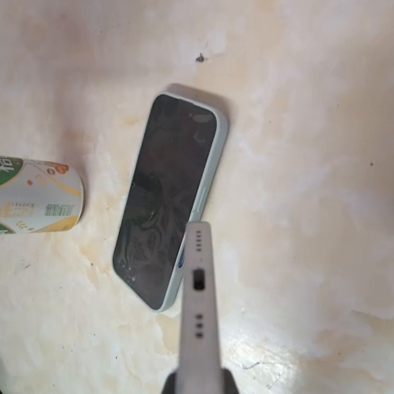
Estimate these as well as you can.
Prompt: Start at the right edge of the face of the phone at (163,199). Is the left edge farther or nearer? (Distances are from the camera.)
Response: Farther.

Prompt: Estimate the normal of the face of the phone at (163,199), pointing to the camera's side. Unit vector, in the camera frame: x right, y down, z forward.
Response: (-0.66, -0.03, -0.75)

